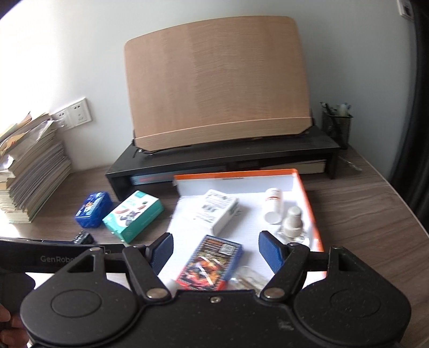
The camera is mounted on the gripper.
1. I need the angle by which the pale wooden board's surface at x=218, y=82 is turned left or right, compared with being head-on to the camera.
Left by 3 deg.
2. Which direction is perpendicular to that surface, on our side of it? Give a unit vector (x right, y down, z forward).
[-0.08, 0.30, -0.95]
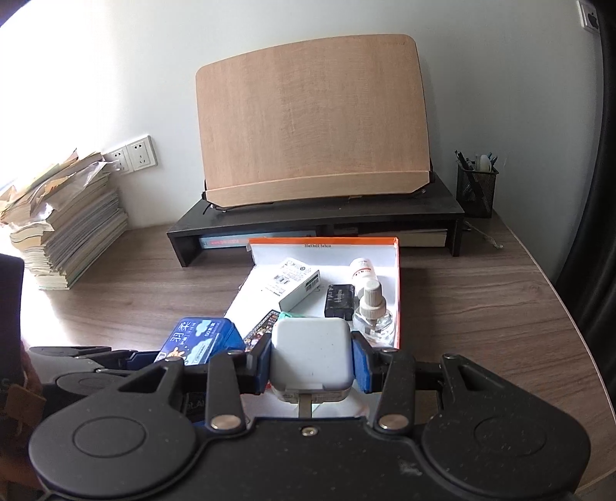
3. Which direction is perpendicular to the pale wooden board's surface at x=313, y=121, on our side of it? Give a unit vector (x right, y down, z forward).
[-0.18, 0.31, -0.93]
